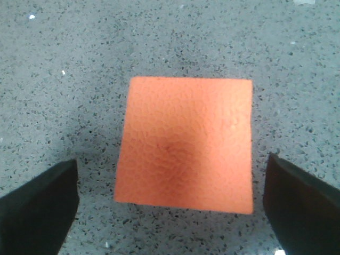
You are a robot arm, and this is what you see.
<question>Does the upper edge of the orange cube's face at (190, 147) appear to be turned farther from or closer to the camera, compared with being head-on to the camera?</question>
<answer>farther from the camera</answer>
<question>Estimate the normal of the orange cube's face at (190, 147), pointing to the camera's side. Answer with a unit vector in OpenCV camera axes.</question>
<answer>(-0.14, -0.22, -0.97)</answer>
